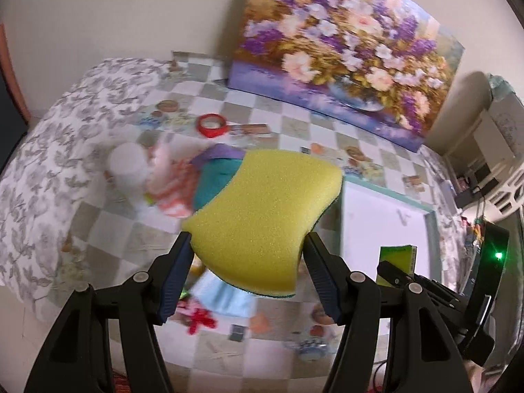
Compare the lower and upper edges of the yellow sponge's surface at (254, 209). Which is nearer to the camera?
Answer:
lower
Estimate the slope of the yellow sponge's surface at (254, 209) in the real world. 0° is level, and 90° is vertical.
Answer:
22°
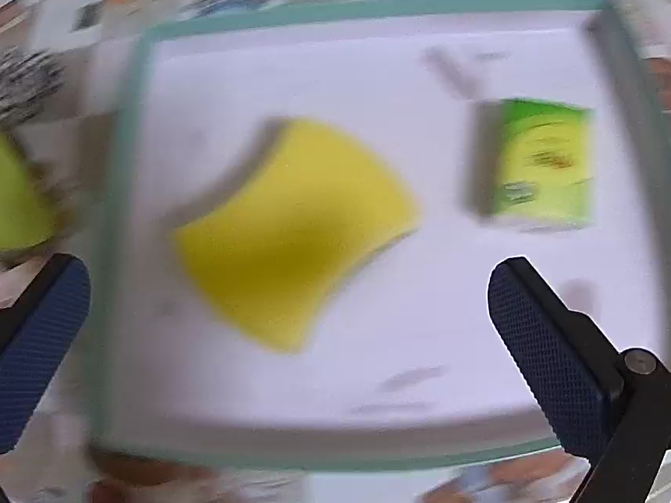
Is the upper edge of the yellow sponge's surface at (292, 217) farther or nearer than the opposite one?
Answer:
farther
